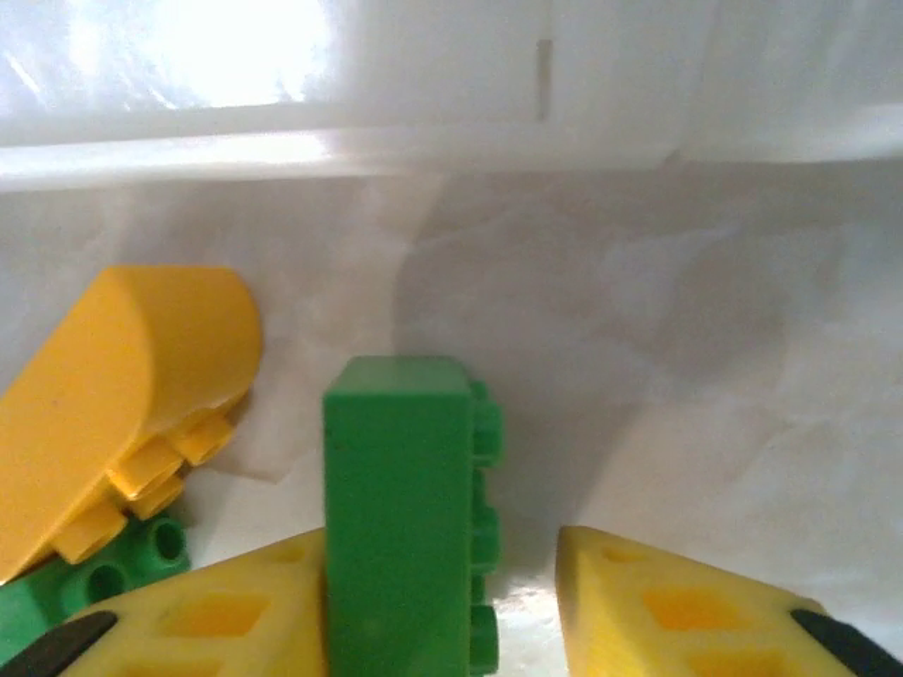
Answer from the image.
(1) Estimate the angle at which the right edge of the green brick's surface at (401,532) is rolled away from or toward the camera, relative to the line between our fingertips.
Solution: 0 degrees.
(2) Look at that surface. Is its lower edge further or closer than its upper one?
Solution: Further.
